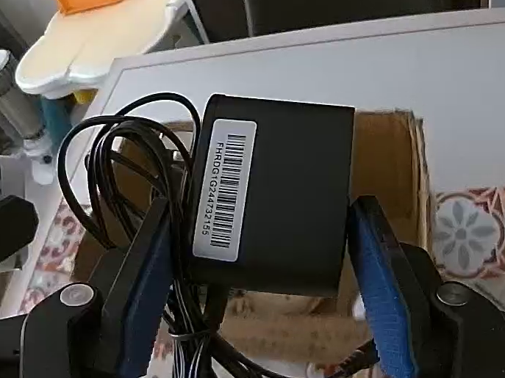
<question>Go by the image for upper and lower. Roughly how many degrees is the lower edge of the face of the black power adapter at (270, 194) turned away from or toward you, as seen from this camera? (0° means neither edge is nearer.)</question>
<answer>Toward by 9 deg</answer>
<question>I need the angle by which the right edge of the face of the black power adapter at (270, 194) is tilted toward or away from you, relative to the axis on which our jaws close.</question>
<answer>Toward by 4 deg</answer>
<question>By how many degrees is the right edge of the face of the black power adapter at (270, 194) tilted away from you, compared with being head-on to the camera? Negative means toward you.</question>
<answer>-3</answer>
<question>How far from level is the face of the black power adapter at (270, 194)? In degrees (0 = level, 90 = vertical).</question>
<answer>28 deg</answer>
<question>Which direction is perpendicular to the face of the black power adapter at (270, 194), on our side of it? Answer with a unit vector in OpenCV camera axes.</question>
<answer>[-0.08, -0.17, -0.98]</answer>
